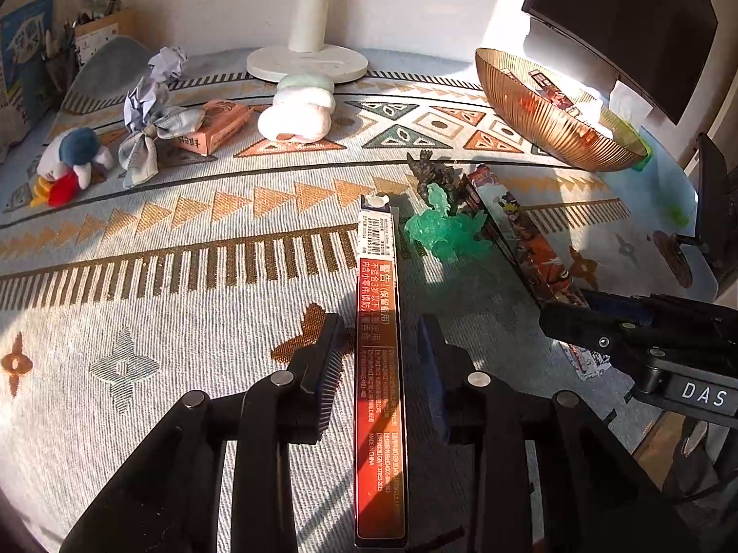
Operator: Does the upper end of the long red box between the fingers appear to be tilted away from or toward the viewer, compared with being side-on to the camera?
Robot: Away.
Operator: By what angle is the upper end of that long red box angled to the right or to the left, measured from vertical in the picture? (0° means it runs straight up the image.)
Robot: Left by 1°.
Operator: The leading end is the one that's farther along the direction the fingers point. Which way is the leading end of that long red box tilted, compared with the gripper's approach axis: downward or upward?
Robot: Up.
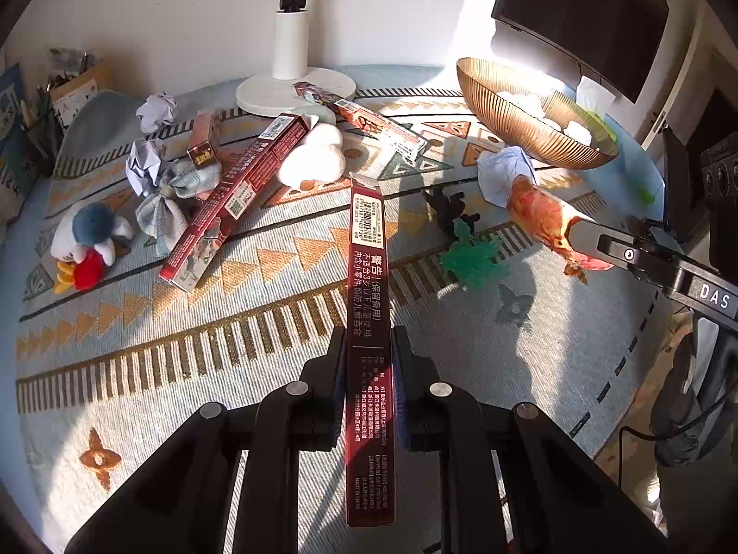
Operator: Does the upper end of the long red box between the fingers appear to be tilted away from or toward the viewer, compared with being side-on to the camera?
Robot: Away.
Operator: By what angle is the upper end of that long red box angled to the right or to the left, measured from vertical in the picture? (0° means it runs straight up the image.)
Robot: 0°.
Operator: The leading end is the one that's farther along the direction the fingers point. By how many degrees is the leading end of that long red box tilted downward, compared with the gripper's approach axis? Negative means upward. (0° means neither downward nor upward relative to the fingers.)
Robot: -39
